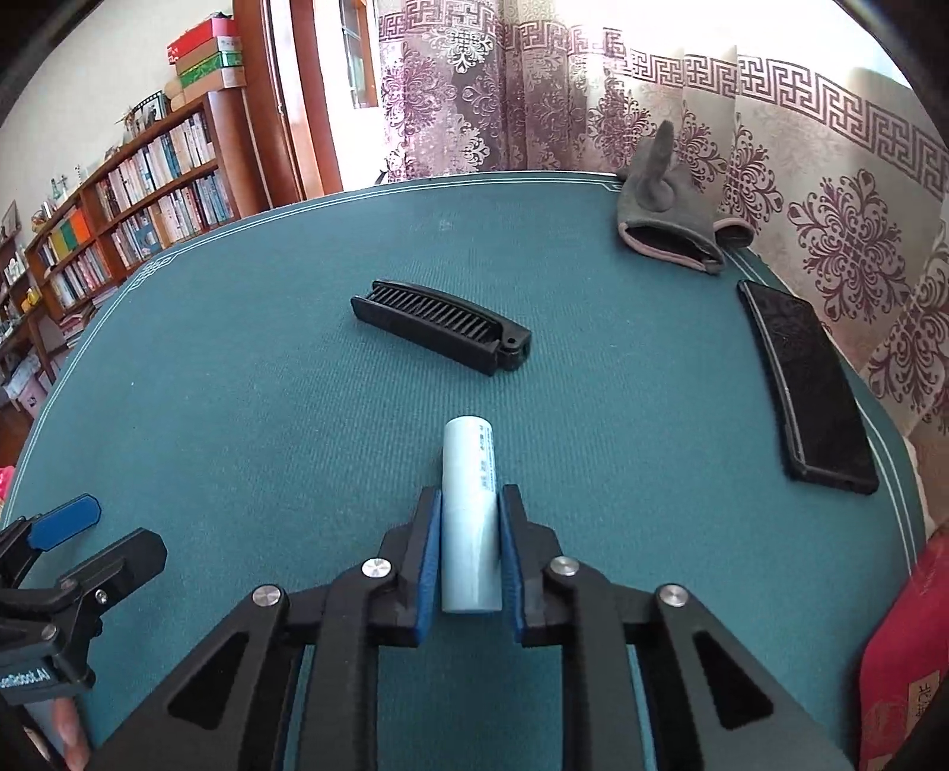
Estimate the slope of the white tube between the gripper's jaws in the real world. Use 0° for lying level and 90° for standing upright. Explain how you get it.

Ends: upper <468, 416>; lower <471, 613>
Axis, lower to upper (right, down, forward): (-0.03, -0.74, 0.67)
Up: (-0.05, -0.66, -0.75)
Result: 1°

